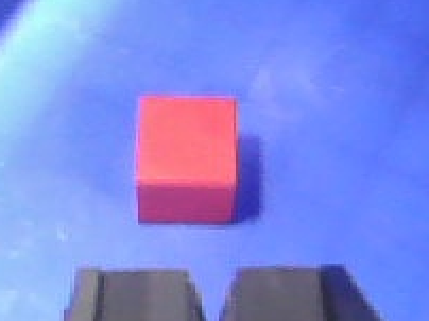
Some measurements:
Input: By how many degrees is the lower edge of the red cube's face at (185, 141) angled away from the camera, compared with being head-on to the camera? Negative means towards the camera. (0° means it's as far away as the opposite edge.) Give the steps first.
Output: Normal (right, down, forward): [0.03, -0.45, -0.89]
Result: -28
